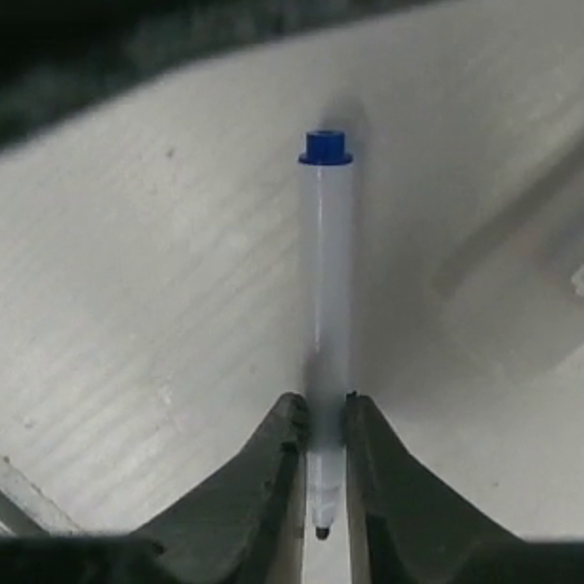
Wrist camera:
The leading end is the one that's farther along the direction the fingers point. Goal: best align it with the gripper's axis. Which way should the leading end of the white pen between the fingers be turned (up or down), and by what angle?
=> turn it 62° down
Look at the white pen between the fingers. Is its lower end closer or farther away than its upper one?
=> farther away
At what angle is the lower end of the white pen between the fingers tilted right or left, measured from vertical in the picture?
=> 0°
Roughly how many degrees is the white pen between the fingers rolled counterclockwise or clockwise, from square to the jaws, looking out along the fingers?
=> 0°
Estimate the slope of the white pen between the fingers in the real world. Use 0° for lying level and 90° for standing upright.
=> 1°
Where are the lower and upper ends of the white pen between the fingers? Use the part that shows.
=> (325, 539) and (328, 132)
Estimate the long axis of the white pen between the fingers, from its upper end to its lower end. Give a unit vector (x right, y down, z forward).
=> x=0.01, y=0.94, z=0.35
